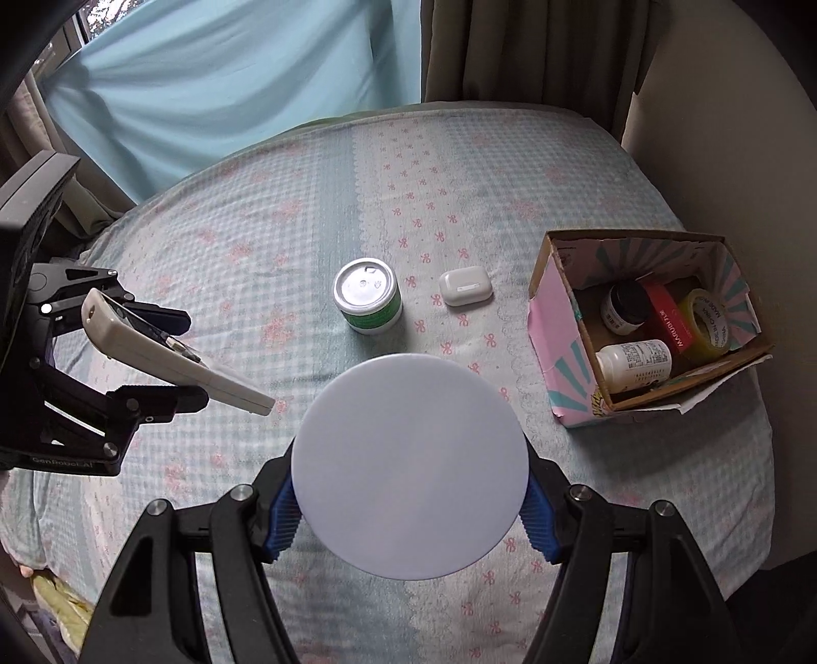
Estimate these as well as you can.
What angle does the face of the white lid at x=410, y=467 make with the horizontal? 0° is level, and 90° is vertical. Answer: 6 degrees.
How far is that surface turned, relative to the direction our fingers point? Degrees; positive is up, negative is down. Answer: 34
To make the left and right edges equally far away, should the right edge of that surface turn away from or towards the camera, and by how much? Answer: 0 degrees.
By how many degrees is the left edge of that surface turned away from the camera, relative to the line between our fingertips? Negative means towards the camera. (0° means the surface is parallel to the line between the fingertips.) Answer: 0
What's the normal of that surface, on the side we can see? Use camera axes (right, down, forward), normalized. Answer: x=-0.01, y=-0.37, z=-0.93
